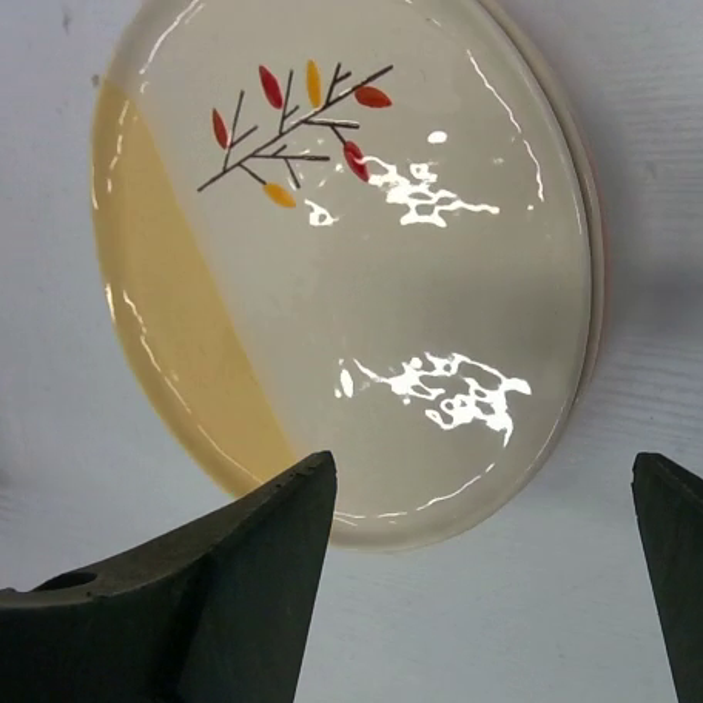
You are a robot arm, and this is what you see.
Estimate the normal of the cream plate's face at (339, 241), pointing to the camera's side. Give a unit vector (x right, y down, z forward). [-0.59, 0.26, -0.76]
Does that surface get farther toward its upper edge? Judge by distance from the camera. Nope.
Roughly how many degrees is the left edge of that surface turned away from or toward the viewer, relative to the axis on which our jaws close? 25° away.
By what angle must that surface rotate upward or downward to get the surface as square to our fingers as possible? Turn it 30° down.
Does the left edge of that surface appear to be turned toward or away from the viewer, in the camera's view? Away.
